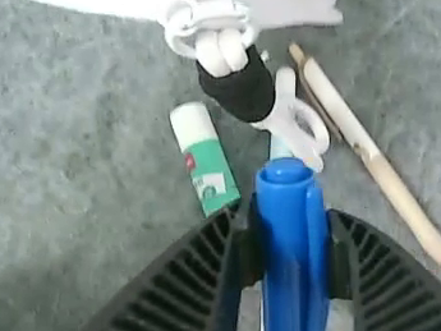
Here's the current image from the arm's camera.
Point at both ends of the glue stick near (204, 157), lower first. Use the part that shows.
(223, 210) and (185, 104)
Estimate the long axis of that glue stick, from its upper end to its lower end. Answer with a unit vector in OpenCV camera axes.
x=0.33, y=0.89, z=-0.33
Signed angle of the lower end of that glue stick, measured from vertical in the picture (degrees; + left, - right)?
-20
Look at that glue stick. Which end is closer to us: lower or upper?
the lower end
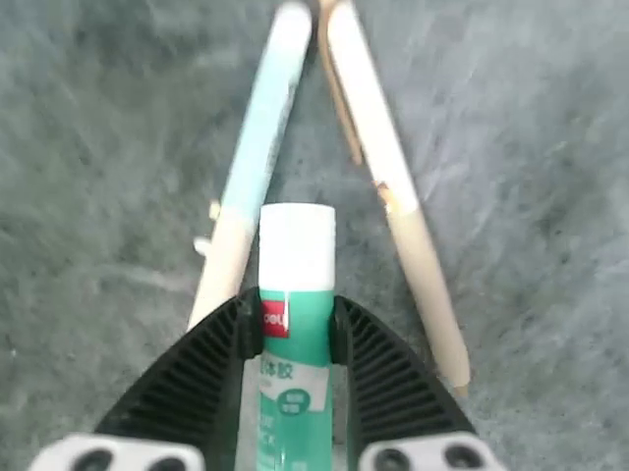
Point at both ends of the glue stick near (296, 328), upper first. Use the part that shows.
(299, 203) and (291, 470)
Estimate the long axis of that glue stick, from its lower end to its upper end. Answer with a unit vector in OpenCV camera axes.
x=0.03, y=-1.00, z=-0.08
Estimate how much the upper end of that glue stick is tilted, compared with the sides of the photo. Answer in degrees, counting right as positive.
2
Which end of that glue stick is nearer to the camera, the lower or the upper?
the upper end
